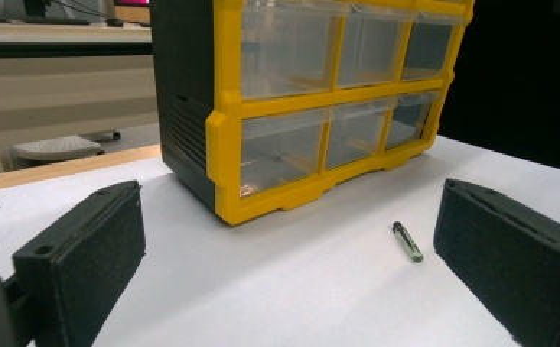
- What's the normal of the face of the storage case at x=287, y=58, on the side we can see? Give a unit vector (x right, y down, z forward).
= x=0.65, y=0.39, z=-0.65
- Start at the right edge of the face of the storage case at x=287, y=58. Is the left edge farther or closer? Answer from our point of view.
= closer
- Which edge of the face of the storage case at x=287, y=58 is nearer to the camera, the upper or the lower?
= upper
